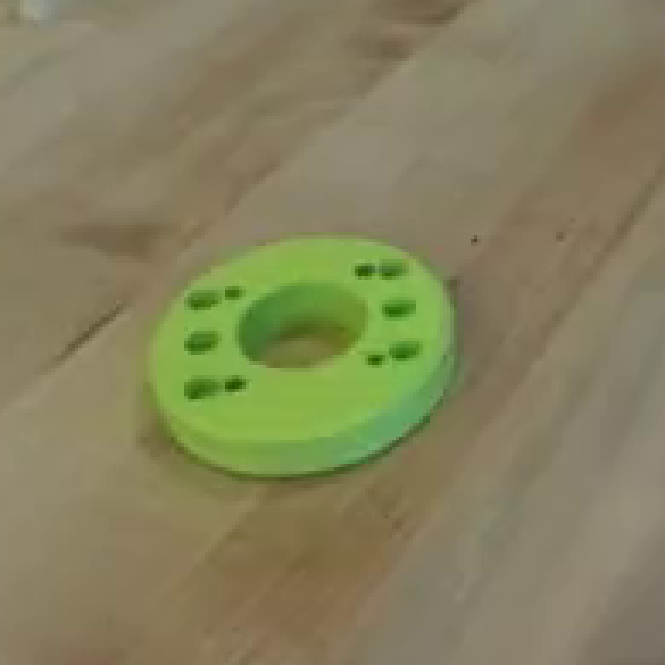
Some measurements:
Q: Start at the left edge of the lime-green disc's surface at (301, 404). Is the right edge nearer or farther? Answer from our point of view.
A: nearer
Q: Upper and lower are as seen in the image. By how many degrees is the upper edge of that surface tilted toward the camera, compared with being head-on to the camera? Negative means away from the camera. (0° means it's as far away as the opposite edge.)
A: -43
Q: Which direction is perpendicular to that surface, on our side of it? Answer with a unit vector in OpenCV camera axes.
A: (-0.14, -0.71, -0.69)
